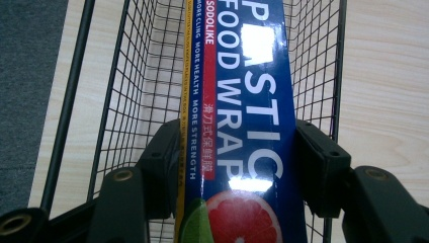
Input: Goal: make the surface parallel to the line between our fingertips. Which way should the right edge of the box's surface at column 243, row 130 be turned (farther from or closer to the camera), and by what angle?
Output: Turn it closer to the camera by 9°.
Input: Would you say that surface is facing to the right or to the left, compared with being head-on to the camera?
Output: To the right.
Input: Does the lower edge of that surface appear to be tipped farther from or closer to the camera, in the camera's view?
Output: Closer to the camera.
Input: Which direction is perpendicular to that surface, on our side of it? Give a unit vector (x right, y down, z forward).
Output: (0.16, -0.30, -0.94)
